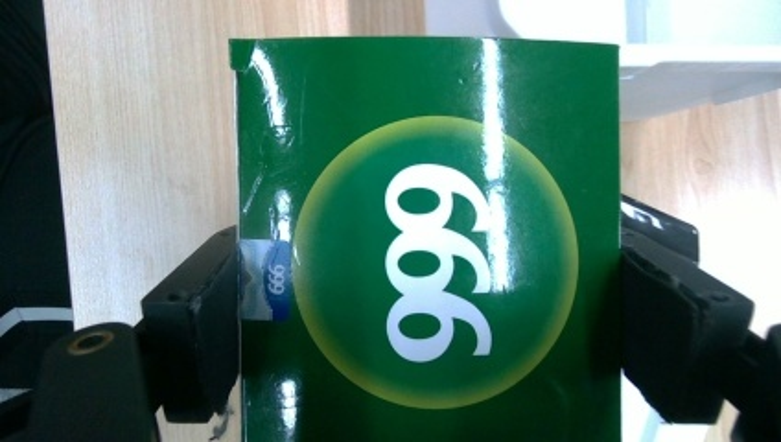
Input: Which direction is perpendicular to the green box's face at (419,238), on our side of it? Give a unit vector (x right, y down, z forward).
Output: (0.03, 0.04, -1.00)
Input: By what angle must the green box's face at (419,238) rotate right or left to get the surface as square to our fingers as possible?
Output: Turn it 1 degree left
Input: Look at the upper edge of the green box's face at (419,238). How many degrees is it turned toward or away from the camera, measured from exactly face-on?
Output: 5 degrees toward
